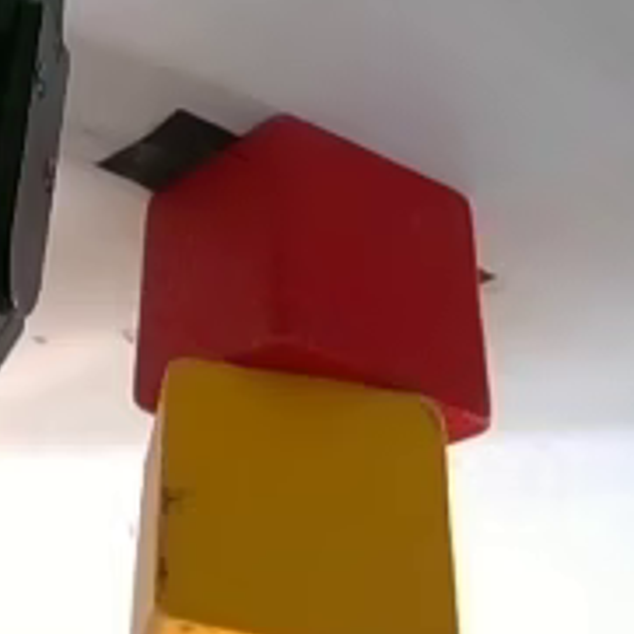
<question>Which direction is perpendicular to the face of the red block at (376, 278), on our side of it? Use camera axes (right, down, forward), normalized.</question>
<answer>[0.61, -0.38, -0.69]</answer>
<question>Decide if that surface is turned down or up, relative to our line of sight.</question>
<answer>Up</answer>
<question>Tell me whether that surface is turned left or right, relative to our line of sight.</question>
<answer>Right</answer>
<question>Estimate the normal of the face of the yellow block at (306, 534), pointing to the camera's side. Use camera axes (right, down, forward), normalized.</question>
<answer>[0.19, -0.48, -0.86]</answer>
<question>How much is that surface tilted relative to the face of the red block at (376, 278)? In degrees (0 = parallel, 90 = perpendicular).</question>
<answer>27 deg</answer>
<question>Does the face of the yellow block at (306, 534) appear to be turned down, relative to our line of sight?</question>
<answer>No</answer>
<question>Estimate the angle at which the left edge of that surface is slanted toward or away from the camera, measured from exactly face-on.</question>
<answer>Toward by 12 deg</answer>
